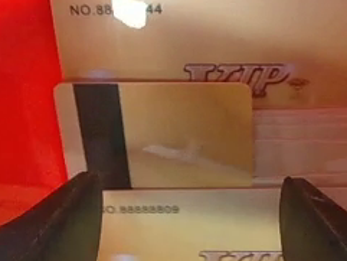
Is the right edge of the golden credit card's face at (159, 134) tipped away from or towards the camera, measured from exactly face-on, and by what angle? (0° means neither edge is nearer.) 10° towards the camera
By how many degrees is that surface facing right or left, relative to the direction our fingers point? 6° left
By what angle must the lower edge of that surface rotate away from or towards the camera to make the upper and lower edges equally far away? turn it 28° towards the camera
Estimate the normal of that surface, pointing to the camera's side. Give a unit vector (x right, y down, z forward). x=-0.13, y=0.45, z=-0.88
